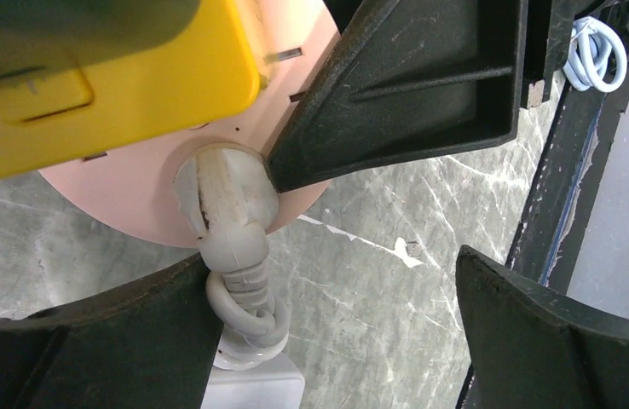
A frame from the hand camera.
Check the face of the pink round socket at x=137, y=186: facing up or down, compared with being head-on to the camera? Down
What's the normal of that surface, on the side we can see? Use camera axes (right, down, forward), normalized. [0.20, 0.53, -0.82]
